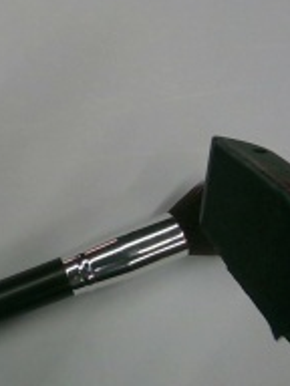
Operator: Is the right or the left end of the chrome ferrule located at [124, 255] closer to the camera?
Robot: The left end.
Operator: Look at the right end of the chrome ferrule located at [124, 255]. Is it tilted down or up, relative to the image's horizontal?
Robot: Up.
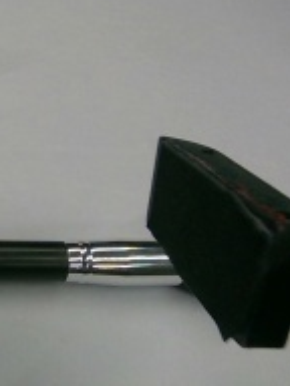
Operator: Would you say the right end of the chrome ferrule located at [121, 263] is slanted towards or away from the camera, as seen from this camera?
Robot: Away from the camera.
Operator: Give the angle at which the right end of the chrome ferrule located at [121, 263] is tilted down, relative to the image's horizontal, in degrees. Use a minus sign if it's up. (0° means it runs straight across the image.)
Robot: 2
